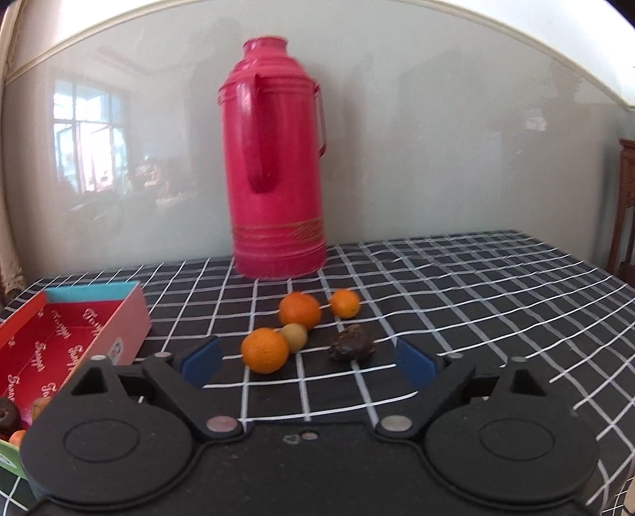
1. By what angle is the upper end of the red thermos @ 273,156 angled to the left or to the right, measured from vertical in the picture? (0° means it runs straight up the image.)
left by 5 degrees
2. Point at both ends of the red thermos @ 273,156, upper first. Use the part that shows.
265,36 and 285,279
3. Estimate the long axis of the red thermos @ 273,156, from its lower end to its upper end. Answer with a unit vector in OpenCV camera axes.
x=-0.05, y=-0.92, z=-0.39
